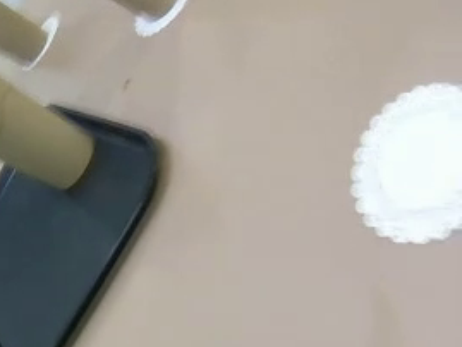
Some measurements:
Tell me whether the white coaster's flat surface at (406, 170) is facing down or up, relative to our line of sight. Up
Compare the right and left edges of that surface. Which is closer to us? Right
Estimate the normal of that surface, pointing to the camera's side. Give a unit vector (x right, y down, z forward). x=-0.65, y=-0.47, z=-0.61
